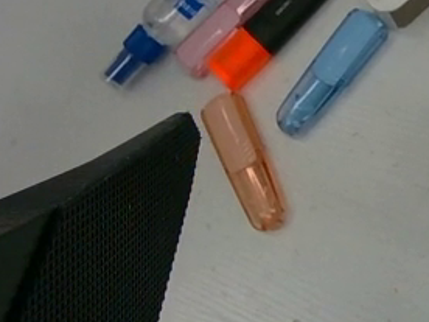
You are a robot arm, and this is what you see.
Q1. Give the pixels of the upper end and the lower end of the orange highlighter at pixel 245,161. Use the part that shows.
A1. 218,95 and 273,229

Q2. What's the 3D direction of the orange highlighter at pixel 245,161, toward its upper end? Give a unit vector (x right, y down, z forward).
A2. (-0.36, -0.88, 0.30)

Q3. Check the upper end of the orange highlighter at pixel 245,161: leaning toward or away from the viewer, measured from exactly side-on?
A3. away

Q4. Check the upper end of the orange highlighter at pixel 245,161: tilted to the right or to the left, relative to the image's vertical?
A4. left

